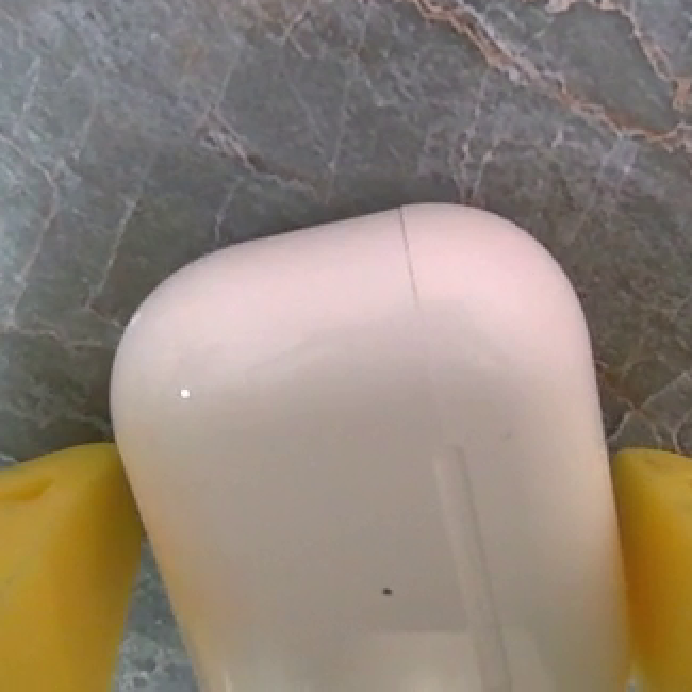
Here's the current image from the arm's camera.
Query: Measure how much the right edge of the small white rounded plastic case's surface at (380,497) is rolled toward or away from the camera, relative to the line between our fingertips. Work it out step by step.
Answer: Normal (right, down, forward): (-0.04, 0.39, -0.92)
Line between the fingertips: (1.00, 0.00, -0.03)
Result: Toward by 1 deg.
